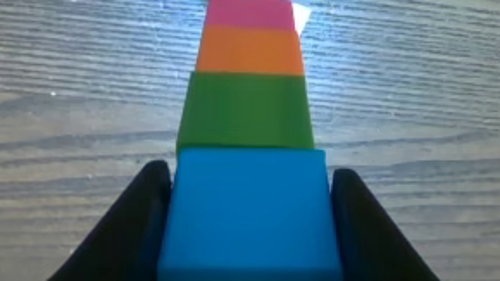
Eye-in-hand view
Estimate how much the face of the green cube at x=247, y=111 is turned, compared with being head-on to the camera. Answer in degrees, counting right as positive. 6
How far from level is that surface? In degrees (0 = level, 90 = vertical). 90°
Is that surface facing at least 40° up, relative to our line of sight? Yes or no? yes
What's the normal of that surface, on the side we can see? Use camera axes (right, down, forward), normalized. [0.05, -0.82, -0.57]
